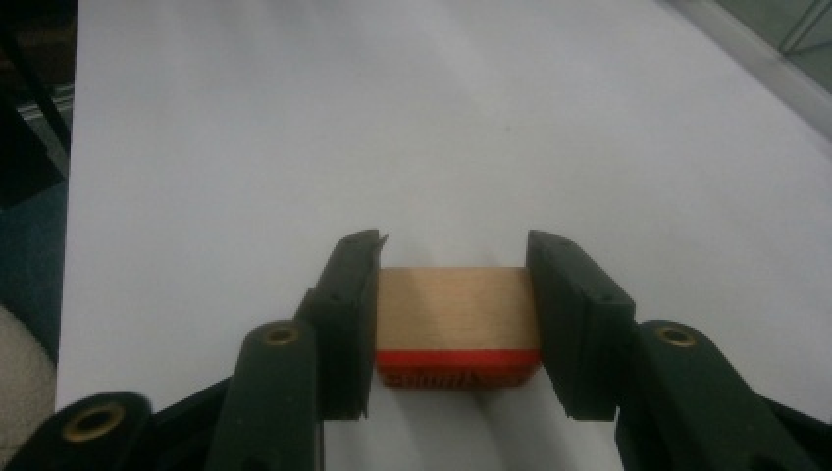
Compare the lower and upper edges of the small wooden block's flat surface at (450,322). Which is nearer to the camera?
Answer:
lower
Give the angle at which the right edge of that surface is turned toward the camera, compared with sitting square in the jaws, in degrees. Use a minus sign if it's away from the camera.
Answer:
0
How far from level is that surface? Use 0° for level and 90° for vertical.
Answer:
4 degrees
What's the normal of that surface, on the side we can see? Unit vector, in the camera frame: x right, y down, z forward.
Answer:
(0.01, -0.54, -0.84)
